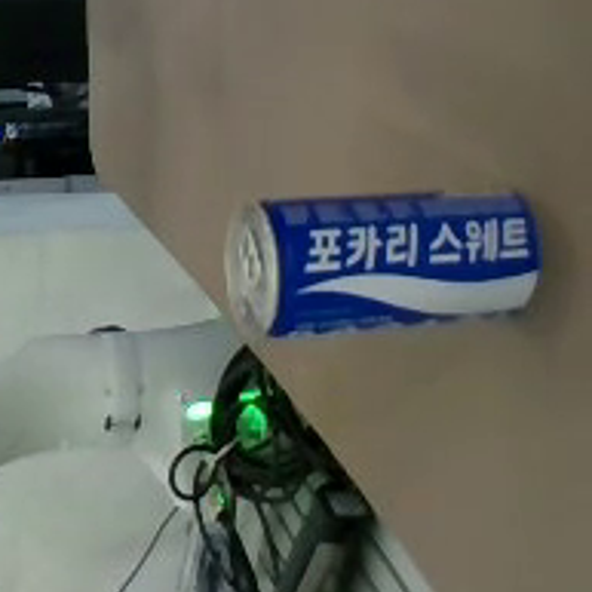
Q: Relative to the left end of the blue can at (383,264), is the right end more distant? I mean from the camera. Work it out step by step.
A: Ends: right (537,252); left (227,274)
Axis, left to right (right, down, forward): x=0.92, y=-0.06, z=0.39
Result: yes
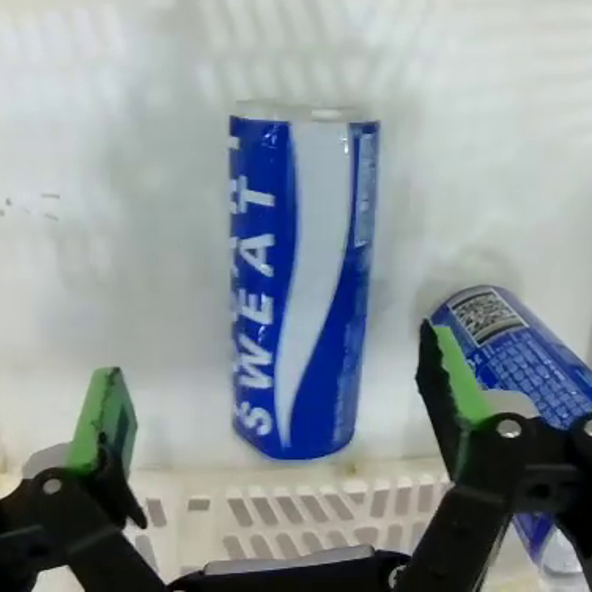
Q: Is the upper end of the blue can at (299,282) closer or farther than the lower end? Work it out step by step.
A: Ends: upper (305,103); lower (289,460)
Axis, lower to upper (right, down, forward): x=0.04, y=-0.90, z=-0.43
Result: closer
